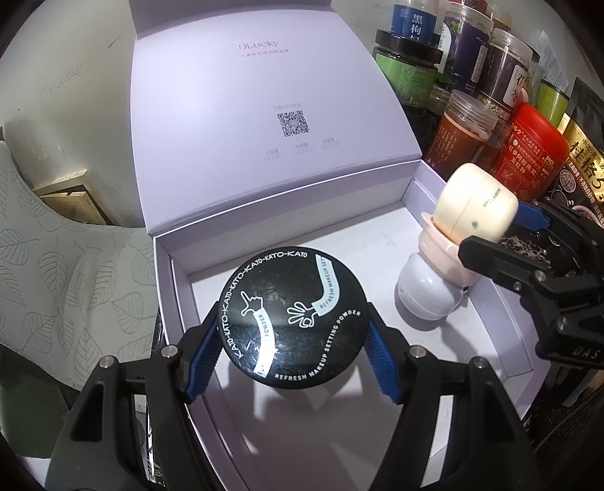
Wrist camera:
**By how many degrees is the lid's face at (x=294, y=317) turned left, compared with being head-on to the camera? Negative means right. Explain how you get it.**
Normal (right, down, forward): x=0.06, y=-0.52, z=-0.85
Result: -2

